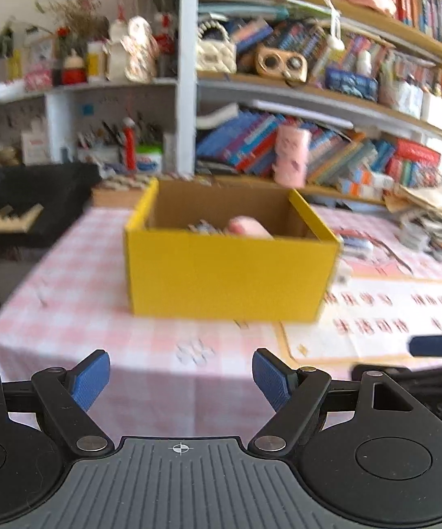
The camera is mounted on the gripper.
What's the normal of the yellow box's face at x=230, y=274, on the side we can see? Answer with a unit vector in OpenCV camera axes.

[0.05, 0.53, -0.85]

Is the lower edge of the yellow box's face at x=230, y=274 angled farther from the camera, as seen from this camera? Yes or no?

Yes.

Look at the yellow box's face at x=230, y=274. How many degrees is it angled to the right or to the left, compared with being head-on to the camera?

5° right.

